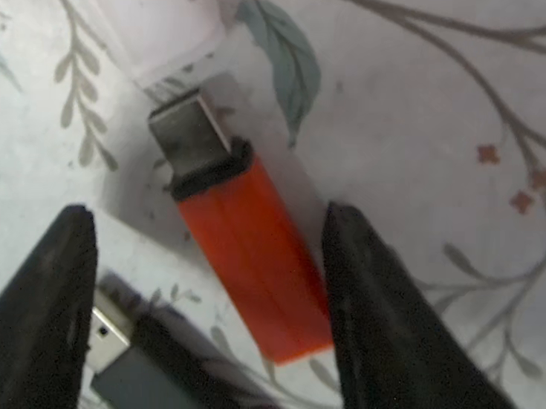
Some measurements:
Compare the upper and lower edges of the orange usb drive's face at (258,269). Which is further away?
lower

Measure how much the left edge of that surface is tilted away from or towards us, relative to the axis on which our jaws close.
away by 5 deg

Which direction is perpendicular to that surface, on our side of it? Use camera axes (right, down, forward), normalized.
[0.02, 0.61, -0.79]

